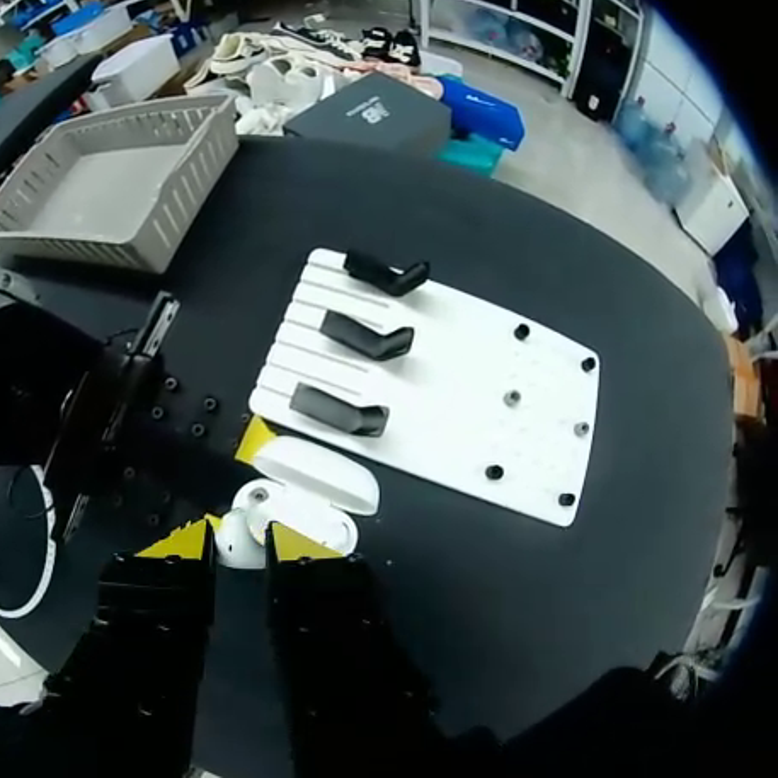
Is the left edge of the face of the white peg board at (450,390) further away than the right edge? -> Nope
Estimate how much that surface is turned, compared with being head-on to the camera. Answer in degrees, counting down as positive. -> -14
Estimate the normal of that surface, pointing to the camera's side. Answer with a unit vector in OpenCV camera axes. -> [0.13, -0.24, -0.96]
